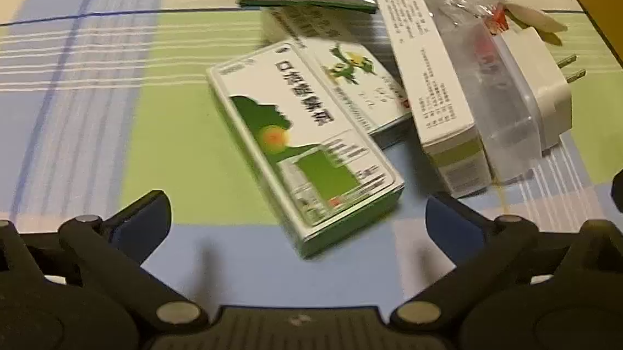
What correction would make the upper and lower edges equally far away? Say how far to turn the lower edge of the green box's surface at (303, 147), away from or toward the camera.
turn it away from the camera by 32 deg

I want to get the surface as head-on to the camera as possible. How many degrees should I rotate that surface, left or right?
turn it left by 2 deg

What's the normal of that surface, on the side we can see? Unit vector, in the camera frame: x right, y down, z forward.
[0.05, -0.47, -0.88]

